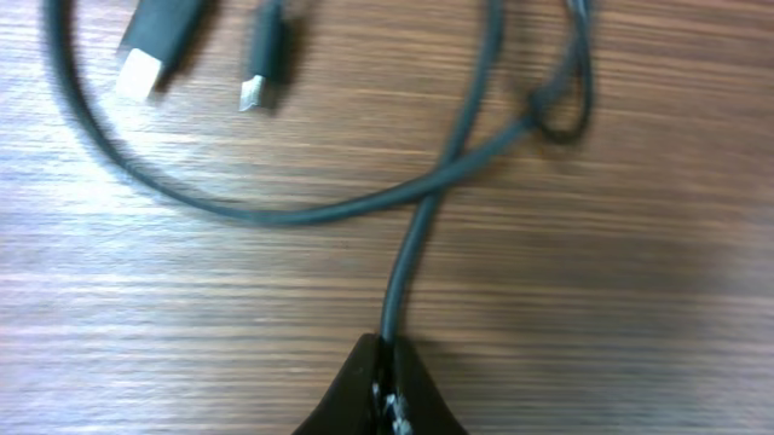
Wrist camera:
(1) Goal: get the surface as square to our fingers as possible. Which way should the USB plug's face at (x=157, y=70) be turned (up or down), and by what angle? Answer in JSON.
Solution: {"turn": "down", "degrees": 22}
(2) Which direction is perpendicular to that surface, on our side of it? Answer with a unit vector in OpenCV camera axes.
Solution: (0.10, 0.08, -0.99)
